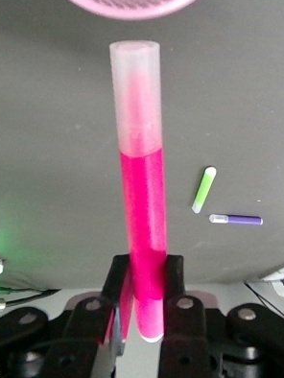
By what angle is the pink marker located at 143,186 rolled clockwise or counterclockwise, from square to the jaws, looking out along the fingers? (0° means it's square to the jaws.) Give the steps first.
Ends: lower 152,341; upper 135,41
Axis, upper to lower (right, down, forward): x=0.05, y=0.85, z=0.53
Fingers: x=0.08, y=-0.18, z=0.98
Result: 0 degrees
